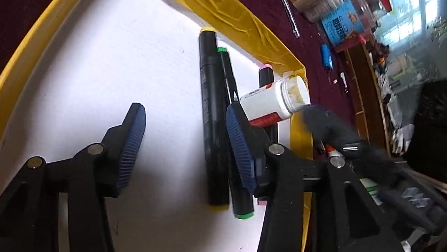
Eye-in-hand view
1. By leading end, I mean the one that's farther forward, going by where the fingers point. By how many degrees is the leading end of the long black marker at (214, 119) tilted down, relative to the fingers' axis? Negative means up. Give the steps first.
Ends: upper (207, 27); lower (219, 209)
Axis, lower to upper (right, down, forward): x=-0.08, y=-0.99, z=0.12
Fingers: x=-0.17, y=-0.57, z=0.81
Result: -48
